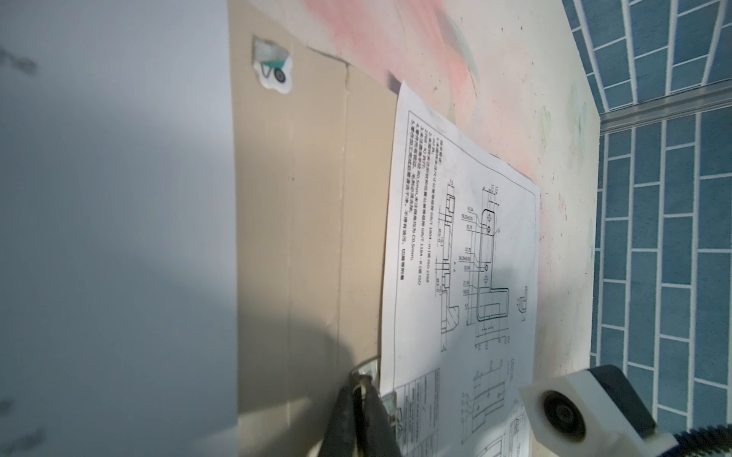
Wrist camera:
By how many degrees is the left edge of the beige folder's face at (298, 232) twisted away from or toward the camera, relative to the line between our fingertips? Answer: Toward by 40°
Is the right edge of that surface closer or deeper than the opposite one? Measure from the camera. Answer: Deeper
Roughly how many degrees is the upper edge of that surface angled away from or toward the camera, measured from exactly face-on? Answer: Away by 2°
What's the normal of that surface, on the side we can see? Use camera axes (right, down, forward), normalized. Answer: [0.68, -0.04, -0.73]
